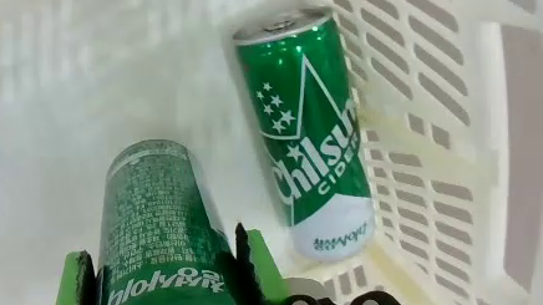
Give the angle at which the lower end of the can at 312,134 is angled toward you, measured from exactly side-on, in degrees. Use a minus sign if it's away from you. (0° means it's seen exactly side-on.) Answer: -25
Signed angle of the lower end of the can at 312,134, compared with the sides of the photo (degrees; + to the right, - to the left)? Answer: 13
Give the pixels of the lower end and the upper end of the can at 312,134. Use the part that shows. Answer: 336,259 and 280,11
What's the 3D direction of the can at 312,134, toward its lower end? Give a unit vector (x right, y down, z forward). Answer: [0.24, 0.88, 0.40]
